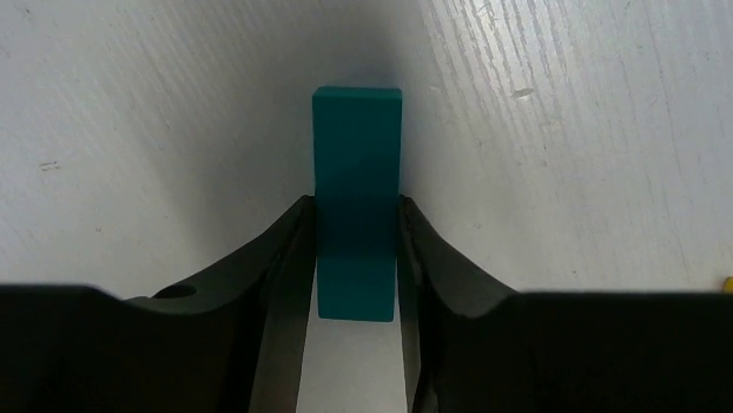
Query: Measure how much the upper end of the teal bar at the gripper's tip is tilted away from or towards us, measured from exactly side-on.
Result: Towards by 26°
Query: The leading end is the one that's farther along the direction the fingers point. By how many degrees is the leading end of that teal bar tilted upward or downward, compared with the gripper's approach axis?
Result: Up by 58°
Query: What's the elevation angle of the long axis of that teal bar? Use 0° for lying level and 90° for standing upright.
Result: 1°
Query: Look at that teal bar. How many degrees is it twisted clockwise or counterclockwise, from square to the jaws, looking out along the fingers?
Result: CW by 3°
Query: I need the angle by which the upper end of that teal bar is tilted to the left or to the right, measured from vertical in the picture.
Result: Right by 2°
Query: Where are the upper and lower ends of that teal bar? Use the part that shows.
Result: column 362, row 88 and column 353, row 320
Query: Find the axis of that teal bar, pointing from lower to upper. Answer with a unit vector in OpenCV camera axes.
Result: [0.04, -0.90, -0.43]
